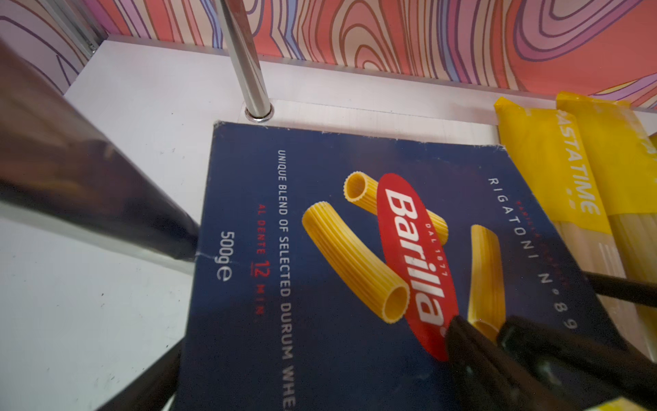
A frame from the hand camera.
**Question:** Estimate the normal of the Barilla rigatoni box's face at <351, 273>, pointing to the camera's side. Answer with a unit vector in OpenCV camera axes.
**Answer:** (0.25, -0.53, -0.81)

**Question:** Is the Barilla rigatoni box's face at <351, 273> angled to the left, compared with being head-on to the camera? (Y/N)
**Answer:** N

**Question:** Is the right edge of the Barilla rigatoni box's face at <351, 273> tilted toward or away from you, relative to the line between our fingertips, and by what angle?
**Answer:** away by 14 degrees

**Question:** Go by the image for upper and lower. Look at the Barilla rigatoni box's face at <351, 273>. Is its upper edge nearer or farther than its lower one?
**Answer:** farther

